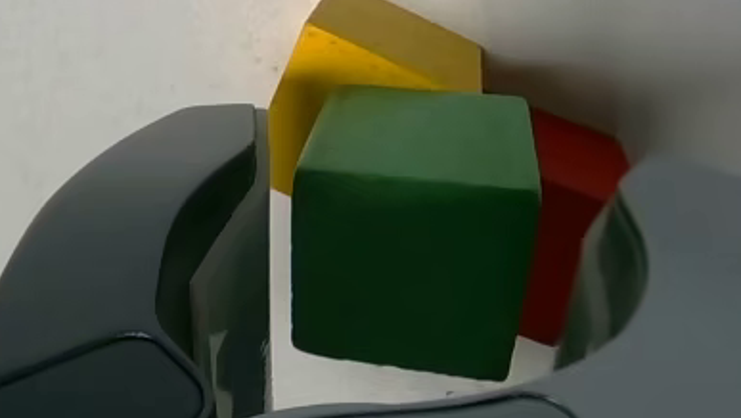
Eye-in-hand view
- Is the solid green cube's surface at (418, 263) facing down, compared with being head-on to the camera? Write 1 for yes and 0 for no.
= 1
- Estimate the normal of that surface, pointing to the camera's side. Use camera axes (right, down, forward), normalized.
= [-0.11, 0.37, -0.92]
